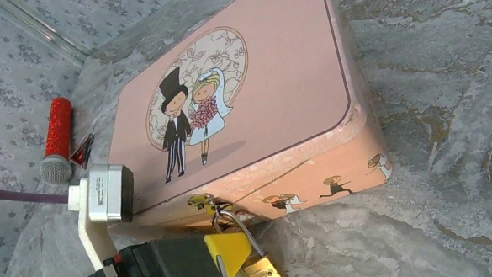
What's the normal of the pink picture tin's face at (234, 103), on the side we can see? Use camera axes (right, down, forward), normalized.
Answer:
(-0.58, -0.45, -0.68)
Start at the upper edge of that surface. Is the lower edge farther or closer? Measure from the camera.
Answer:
closer
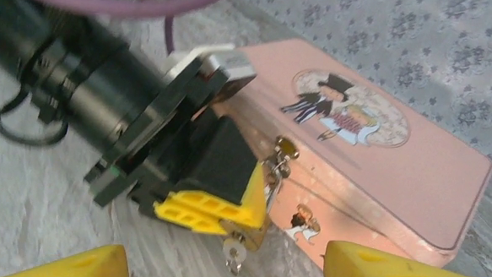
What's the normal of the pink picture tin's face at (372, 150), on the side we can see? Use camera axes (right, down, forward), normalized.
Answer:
(0.31, -0.73, -0.60)
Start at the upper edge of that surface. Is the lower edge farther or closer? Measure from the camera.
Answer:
closer
